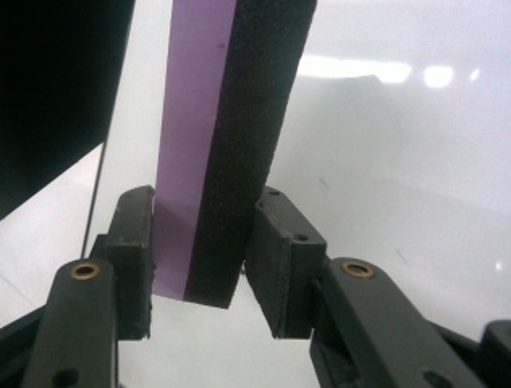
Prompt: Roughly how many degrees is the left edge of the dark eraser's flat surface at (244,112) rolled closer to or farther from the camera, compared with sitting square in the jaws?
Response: farther from the camera by 6 degrees

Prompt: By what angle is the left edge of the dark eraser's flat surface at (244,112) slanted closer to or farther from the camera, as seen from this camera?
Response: closer to the camera by 6 degrees

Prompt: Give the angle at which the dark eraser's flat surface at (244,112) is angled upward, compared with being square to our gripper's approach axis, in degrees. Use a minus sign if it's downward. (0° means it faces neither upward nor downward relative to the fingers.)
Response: -8

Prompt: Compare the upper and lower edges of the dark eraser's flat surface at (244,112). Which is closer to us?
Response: the upper edge

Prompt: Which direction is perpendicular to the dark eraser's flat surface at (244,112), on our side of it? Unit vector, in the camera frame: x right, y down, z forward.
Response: (0.12, 0.44, -0.89)

